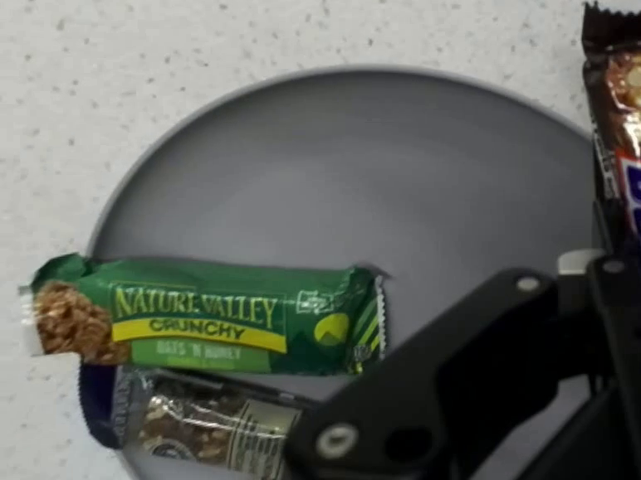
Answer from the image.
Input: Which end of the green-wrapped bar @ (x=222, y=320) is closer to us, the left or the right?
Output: the right end
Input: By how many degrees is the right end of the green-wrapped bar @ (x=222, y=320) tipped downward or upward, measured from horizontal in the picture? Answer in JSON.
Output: {"direction": "down", "degrees": 4}
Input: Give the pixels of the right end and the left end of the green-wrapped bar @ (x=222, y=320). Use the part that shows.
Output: (x=387, y=330) and (x=15, y=307)
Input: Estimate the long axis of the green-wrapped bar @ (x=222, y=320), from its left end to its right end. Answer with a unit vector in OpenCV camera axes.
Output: (0.96, 0.09, -0.27)
